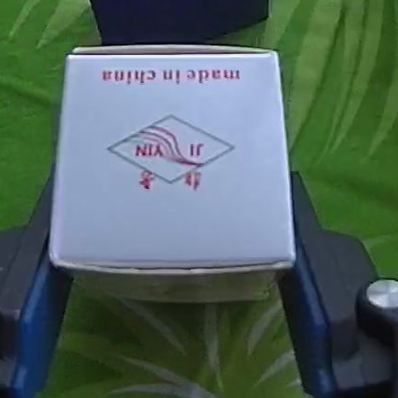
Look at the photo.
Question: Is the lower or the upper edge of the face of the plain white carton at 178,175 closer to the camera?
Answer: Lower.

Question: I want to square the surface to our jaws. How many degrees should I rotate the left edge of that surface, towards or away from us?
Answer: Turn it 3° towards us.

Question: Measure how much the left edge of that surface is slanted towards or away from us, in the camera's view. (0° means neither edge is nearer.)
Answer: 3° away.

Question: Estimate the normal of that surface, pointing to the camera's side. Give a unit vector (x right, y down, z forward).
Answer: x=-0.02, y=-0.27, z=-0.96

